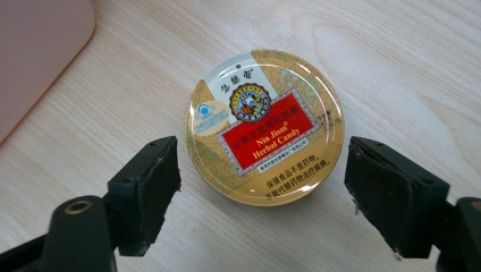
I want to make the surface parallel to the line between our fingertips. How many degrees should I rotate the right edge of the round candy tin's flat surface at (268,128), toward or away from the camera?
Turn it away from the camera by 2 deg.
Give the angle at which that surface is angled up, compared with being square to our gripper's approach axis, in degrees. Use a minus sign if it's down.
26
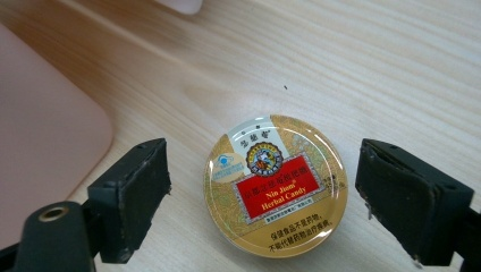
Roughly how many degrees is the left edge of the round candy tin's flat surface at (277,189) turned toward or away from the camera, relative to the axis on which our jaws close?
Away from the camera by 3 deg.
